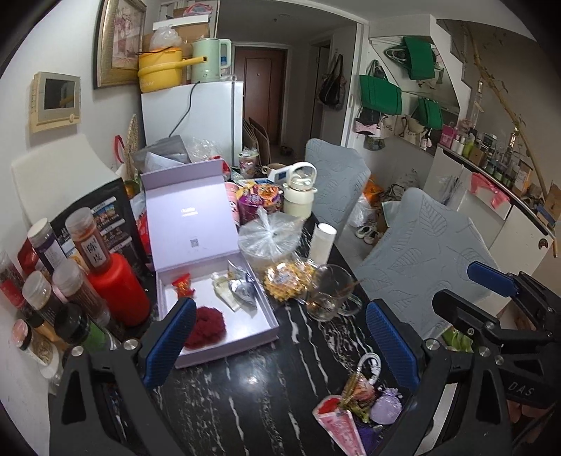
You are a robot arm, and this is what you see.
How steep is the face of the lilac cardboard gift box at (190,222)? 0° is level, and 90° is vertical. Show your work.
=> Normal (right, down, forward): x=0.29, y=-0.33, z=-0.90
Up: x=0.07, y=-0.79, z=-0.61
Result: 34°
